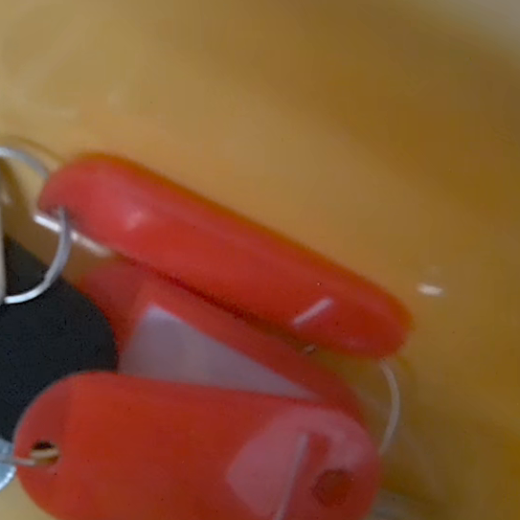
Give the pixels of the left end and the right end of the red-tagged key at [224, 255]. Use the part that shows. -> [49, 165] and [401, 347]
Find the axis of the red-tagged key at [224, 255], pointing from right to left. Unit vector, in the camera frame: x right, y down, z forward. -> x=-0.88, y=-0.44, z=-0.19
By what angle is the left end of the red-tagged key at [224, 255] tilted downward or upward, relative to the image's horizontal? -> Upward by 27 degrees
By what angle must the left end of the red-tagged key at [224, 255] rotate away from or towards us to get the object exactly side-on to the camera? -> Turn it away from us by 9 degrees
